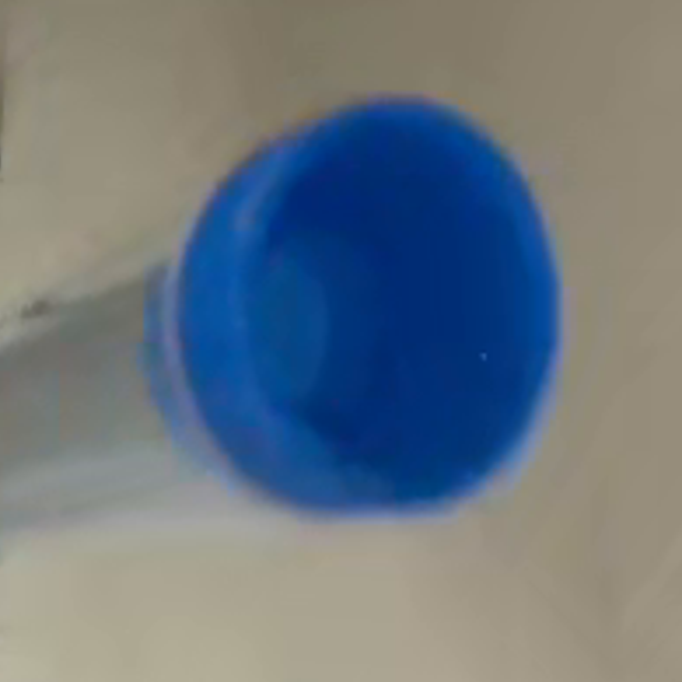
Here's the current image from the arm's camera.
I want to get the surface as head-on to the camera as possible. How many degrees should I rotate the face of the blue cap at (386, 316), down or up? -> Turn it 6 degrees up.
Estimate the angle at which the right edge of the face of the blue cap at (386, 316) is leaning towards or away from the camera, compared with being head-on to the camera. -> 0 degrees.
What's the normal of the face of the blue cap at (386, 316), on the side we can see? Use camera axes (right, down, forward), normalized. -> x=-0.02, y=0.11, z=-0.99
